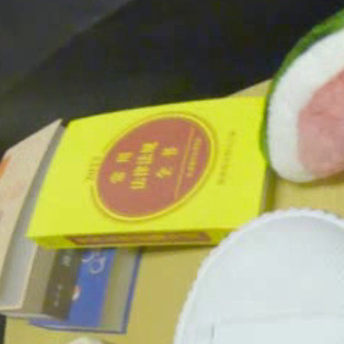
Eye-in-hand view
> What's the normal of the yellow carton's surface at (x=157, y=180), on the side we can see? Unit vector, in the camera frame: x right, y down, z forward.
[-0.37, -0.53, -0.76]
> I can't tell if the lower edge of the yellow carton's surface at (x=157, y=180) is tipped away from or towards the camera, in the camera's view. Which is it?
towards
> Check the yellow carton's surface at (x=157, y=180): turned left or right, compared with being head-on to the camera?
left
